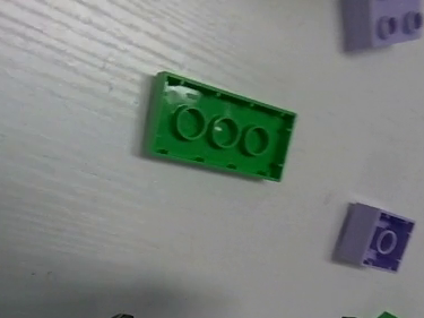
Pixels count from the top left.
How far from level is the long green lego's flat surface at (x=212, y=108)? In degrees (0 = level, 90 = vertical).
2 degrees

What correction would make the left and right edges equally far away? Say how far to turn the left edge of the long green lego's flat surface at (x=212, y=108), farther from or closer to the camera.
turn it farther from the camera by 25 degrees

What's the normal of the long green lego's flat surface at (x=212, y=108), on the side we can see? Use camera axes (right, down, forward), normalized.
[0.43, 0.13, -0.90]

